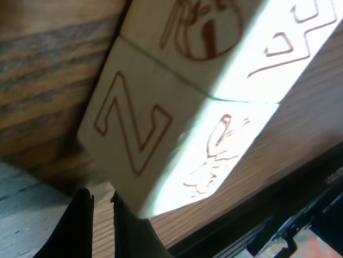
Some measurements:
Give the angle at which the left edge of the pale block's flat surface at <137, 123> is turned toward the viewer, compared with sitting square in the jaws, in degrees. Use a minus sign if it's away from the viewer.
-47
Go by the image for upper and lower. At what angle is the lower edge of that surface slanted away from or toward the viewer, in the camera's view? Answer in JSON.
{"direction": "away", "degrees": 4}
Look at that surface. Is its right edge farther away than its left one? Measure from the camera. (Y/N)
N
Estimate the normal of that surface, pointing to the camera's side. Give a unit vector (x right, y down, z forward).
(-0.54, 0.07, -0.84)
